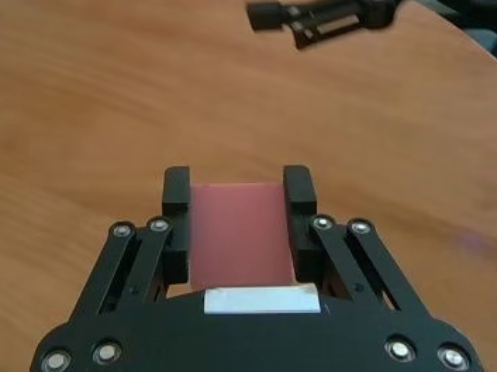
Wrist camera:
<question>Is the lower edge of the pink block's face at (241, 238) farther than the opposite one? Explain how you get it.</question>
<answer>Normal (right, down, forward): (-0.01, -0.54, -0.84)
Result: no</answer>
